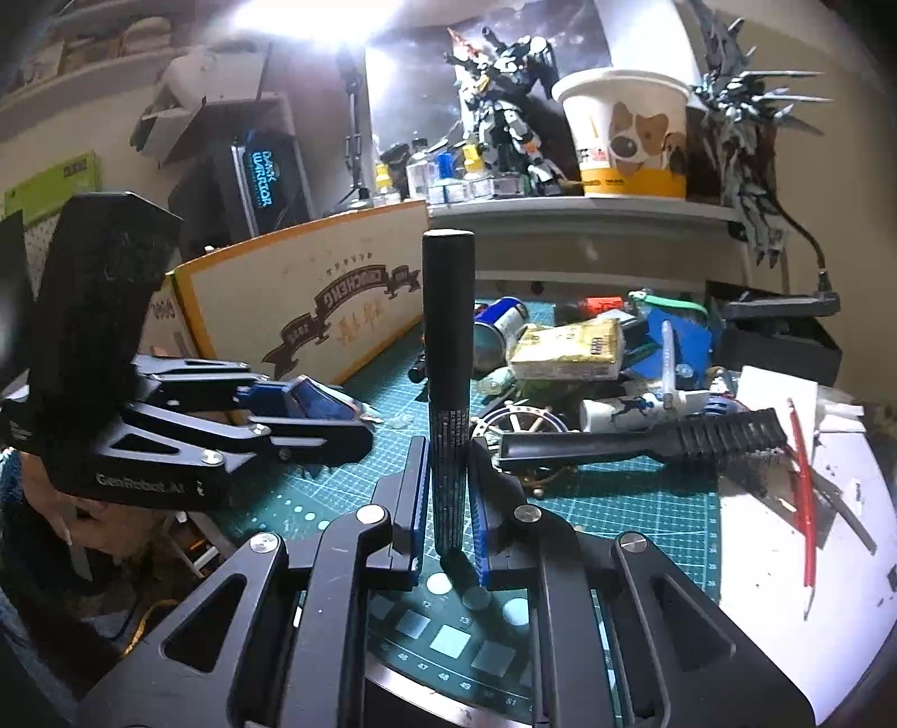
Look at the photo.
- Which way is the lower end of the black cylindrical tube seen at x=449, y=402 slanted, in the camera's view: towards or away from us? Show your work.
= Ends: lower x=448, y=574; upper x=450, y=229
Axis, upper to lower (right, down, forward): [0.00, 0.91, 0.42]
Result: away
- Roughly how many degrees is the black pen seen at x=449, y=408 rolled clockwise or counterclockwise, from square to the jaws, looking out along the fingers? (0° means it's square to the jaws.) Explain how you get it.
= Ends: lower x=448, y=586; upper x=448, y=229
Axis, upper to lower (right, down, forward): [0.00, 0.90, 0.43]
Fingers: [-0.01, -0.27, 0.96]
Result: CCW by 1°
